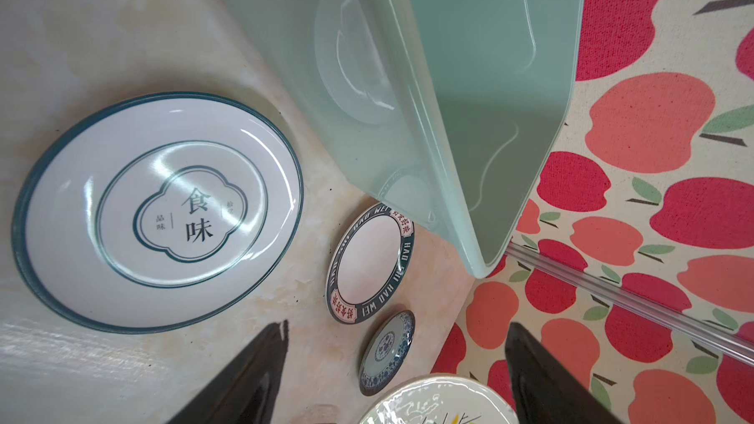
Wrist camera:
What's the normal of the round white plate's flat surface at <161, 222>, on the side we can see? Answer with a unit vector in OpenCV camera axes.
[0.68, 0.32, -0.66]
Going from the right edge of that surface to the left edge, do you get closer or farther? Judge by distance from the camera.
Closer
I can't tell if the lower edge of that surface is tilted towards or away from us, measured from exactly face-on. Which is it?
Away
